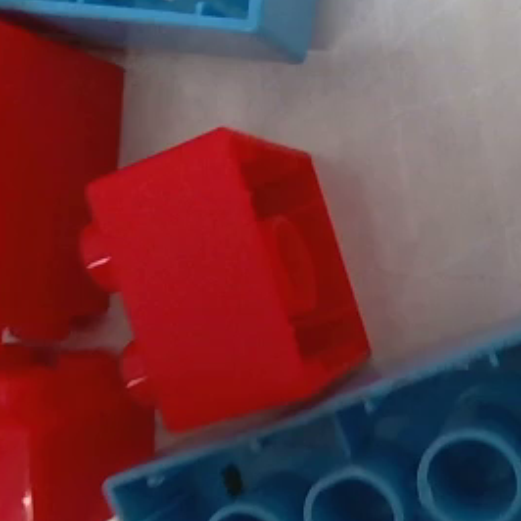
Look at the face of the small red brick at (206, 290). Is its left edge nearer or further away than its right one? Further away.
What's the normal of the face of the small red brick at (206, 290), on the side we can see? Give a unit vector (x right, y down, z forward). x=-0.40, y=0.07, z=-0.92
